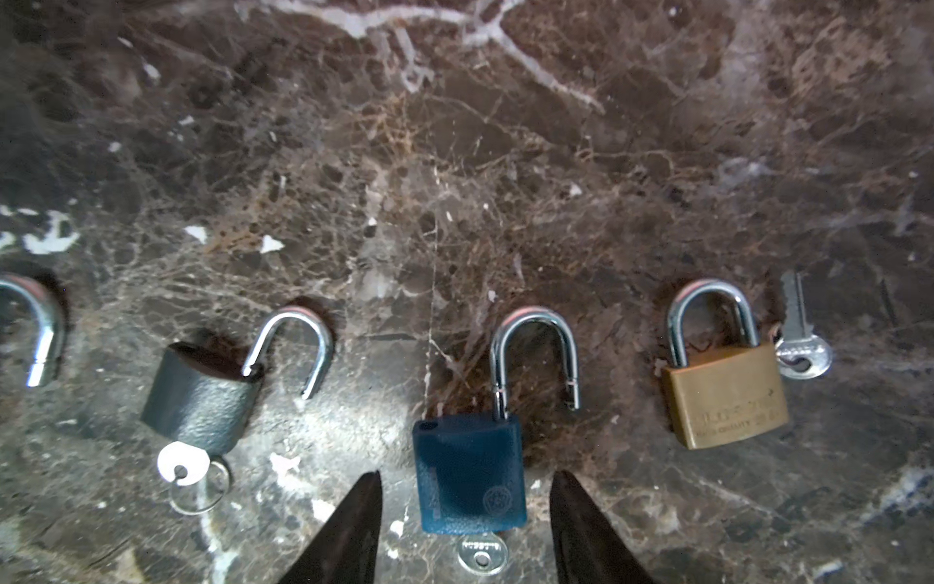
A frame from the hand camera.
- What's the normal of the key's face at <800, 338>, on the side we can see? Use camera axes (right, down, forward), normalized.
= x=-0.07, y=-0.04, z=-1.00
